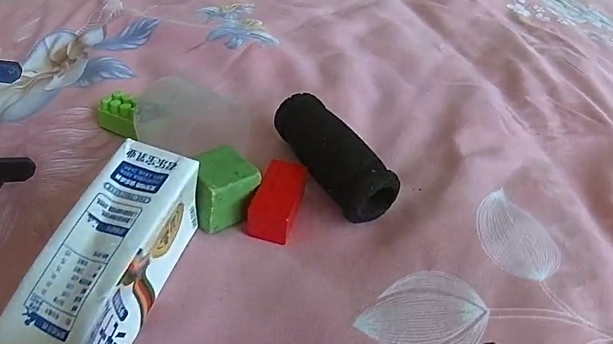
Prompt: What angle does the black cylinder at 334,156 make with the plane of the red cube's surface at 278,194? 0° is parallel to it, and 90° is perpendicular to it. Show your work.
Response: Ends: upper 285,100; lower 382,213
Axis, lower to upper (right, down, forward): (-0.49, -0.64, 0.59)
Other normal: (0.10, -0.73, -0.68)
Result: 1 deg.

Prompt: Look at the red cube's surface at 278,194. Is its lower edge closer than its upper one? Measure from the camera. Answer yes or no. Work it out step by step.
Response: Normal (right, down, forward): (0.10, -0.73, -0.68)
Result: Yes.

